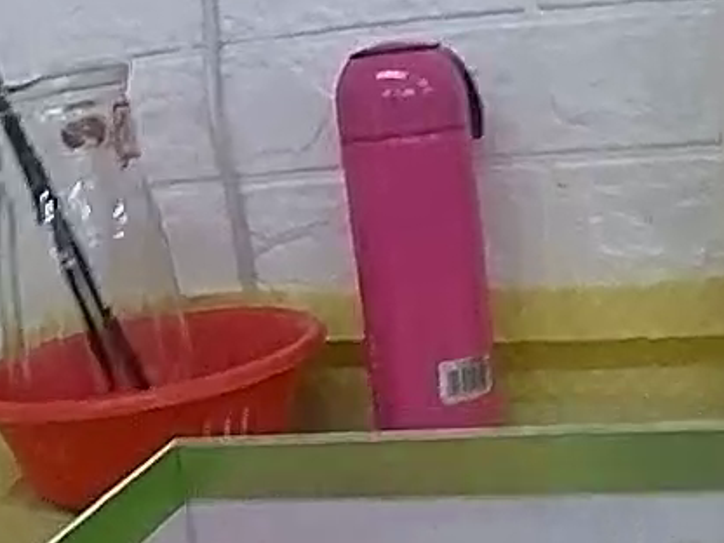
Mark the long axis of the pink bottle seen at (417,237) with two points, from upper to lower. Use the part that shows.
(396,43) and (438,432)
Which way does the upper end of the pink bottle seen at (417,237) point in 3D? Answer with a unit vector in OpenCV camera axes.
(-0.12, -0.98, -0.13)
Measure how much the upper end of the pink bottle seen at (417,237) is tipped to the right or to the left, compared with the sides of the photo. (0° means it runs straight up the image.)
6 degrees left
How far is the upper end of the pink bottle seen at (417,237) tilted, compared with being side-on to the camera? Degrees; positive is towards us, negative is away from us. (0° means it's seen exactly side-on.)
6
